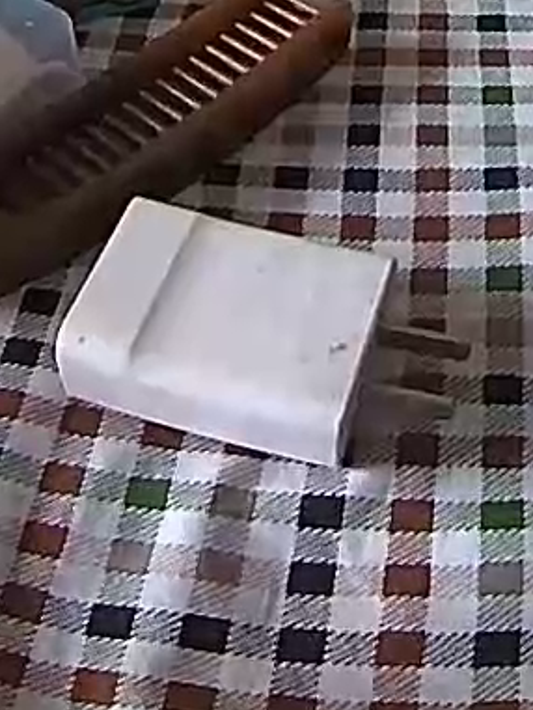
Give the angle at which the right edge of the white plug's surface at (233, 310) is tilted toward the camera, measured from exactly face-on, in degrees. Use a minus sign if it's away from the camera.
0
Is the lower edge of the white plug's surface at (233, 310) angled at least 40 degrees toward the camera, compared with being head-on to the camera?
No.
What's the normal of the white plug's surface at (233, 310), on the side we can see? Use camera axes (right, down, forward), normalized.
x=0.01, y=-0.48, z=-0.87
